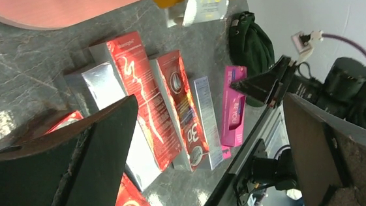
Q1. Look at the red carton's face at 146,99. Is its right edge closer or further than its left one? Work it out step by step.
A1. Normal (right, down, forward): x=0.76, y=-0.04, z=-0.65
Result: Further

